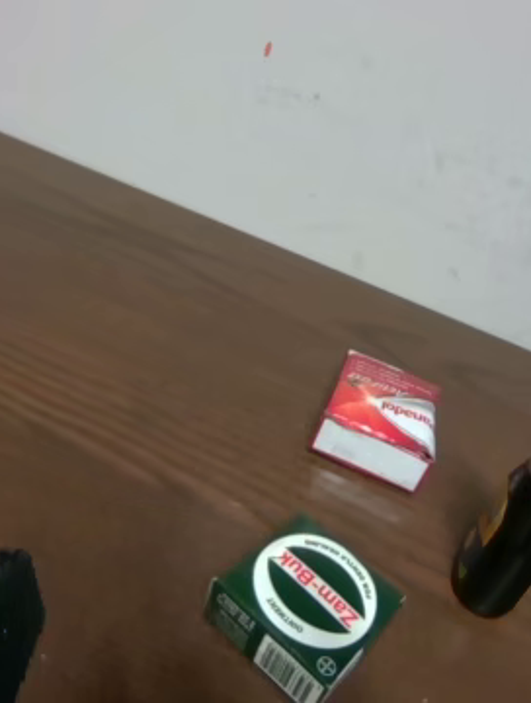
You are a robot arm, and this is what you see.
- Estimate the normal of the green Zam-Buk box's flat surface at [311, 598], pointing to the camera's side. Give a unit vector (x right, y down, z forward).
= (0.26, -0.80, -0.54)
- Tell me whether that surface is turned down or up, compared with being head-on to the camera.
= Up.
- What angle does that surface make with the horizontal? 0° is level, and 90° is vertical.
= 1 degree.
